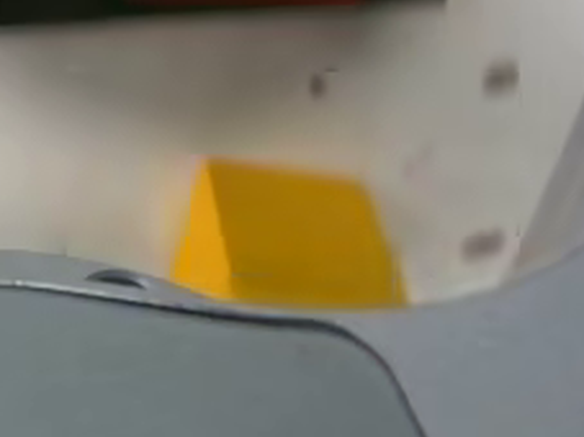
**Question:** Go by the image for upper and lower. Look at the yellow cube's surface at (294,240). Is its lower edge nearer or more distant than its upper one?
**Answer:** Nearer.

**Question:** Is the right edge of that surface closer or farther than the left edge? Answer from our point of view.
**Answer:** Farther.

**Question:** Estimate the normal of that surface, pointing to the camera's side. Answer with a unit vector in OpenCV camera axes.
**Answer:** [0.30, -0.63, -0.71]

